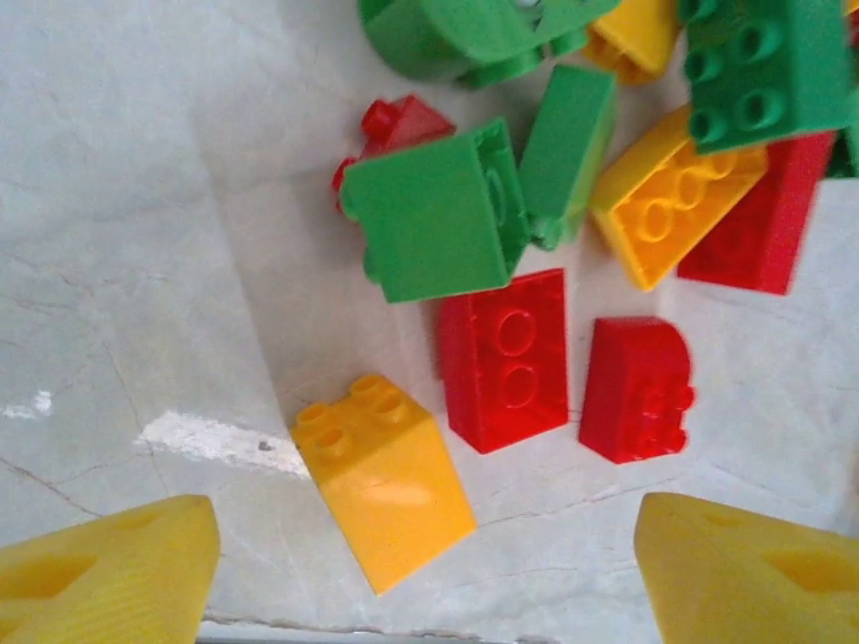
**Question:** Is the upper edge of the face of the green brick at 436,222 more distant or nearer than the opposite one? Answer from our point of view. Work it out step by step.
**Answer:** Normal (right, down, forward): [-0.32, 0.44, -0.84]
Result: nearer

